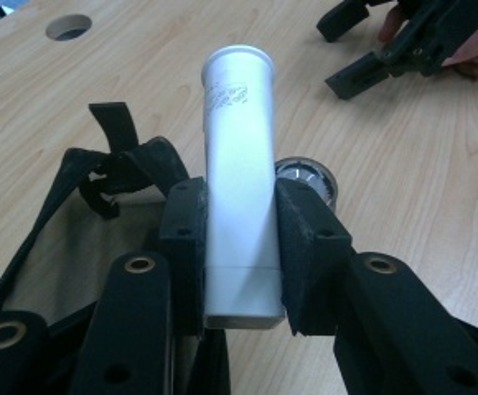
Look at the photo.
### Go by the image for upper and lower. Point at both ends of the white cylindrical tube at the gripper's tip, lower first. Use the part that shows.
<245, 328> and <236, 46>

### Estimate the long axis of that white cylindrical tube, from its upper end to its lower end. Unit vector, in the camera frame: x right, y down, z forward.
[0.03, 0.90, -0.43]

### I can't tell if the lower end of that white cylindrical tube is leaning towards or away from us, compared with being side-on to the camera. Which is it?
towards us

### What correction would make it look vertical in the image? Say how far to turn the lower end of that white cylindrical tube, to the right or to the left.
turn it 2 deg to the left

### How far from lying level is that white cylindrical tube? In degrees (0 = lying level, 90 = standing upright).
8 deg

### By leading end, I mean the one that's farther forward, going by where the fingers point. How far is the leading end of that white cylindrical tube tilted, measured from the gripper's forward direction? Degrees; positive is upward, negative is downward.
47

